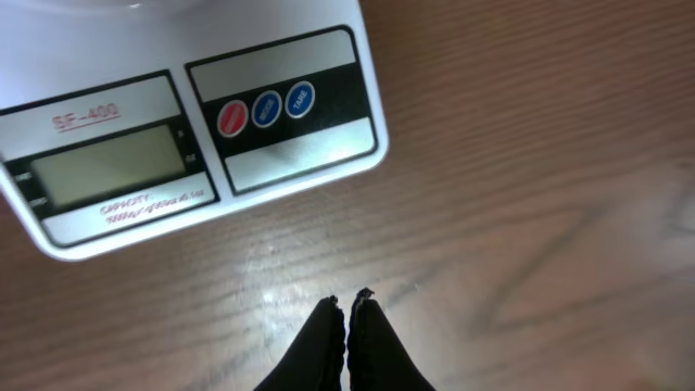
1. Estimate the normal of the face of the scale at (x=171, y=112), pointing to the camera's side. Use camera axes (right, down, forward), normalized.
x=0.22, y=0.28, z=-0.94
